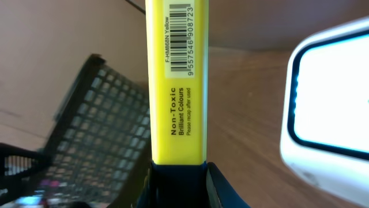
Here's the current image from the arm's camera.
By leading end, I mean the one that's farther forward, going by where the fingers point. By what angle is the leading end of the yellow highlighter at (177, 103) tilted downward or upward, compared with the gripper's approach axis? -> 74 deg up.
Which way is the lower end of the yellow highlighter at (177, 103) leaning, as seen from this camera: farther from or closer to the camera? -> Farther.
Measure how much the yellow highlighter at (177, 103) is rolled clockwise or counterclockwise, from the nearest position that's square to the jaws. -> 0 deg.
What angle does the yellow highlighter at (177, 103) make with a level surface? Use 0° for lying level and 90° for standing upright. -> 30 deg.
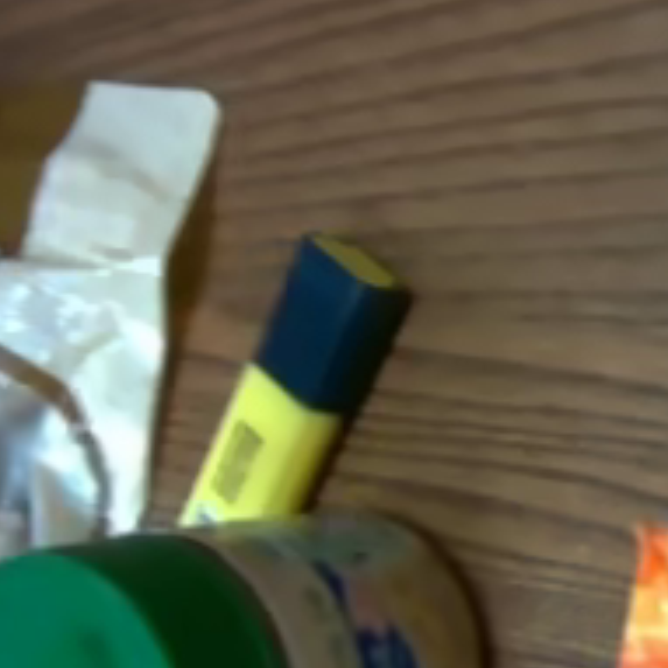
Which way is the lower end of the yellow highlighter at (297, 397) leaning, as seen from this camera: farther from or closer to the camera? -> Farther.
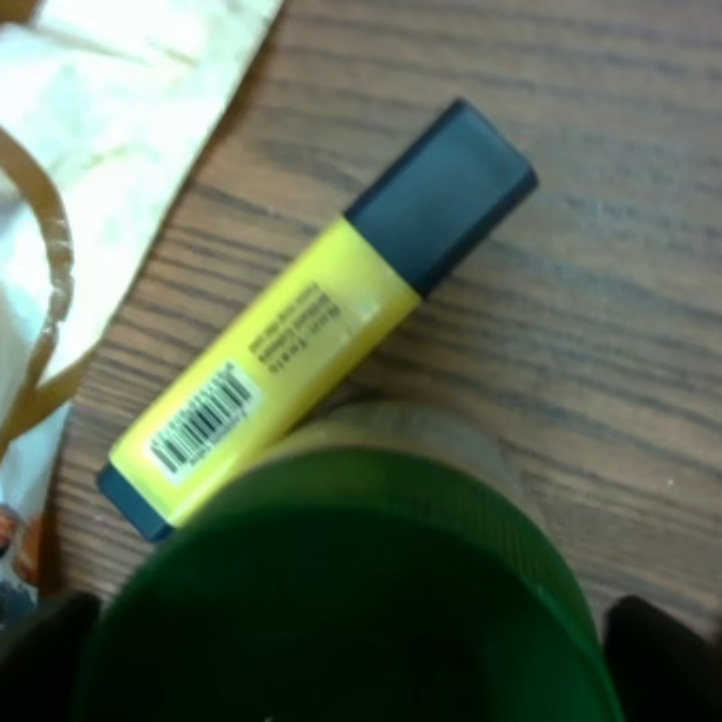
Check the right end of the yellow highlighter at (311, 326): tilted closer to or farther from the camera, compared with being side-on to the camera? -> Closer.
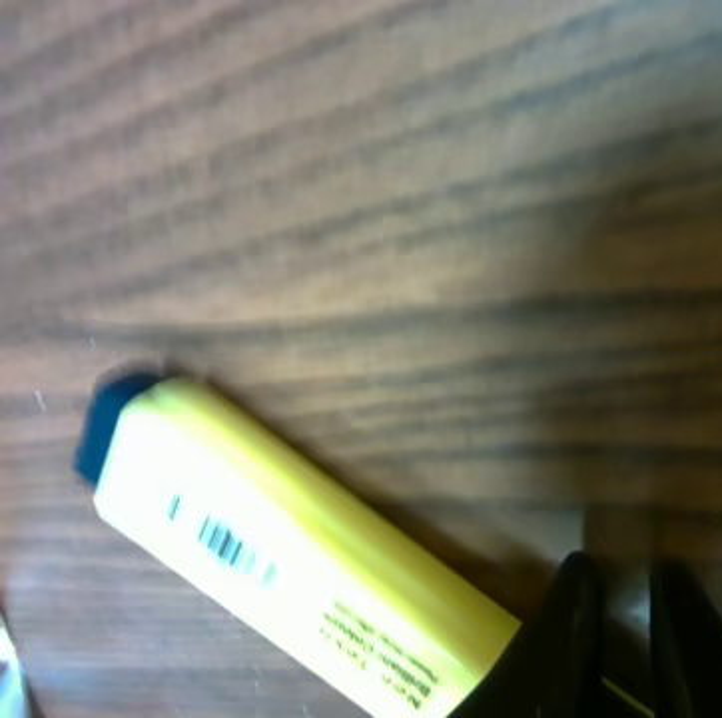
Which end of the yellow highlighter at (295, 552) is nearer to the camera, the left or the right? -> Right.
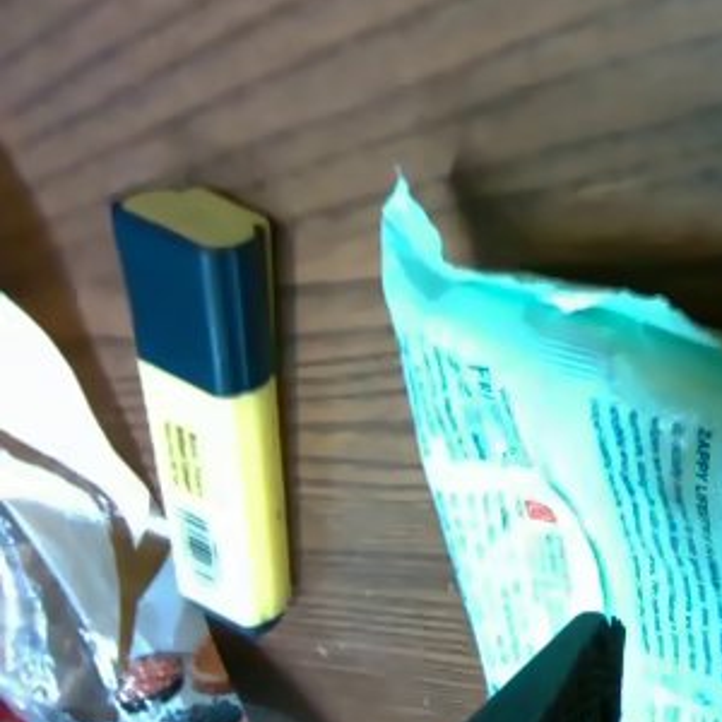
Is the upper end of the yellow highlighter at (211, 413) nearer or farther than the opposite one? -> Nearer.
